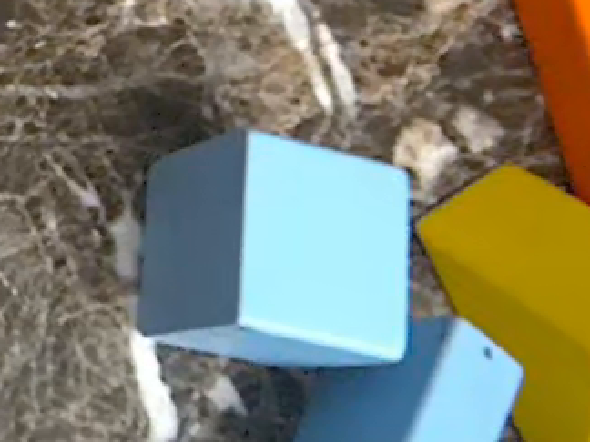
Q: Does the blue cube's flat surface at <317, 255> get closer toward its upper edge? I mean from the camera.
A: no
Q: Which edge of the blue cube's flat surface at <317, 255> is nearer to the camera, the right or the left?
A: left
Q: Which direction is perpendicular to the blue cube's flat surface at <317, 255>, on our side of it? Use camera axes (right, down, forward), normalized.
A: x=0.57, y=-0.14, z=-0.81
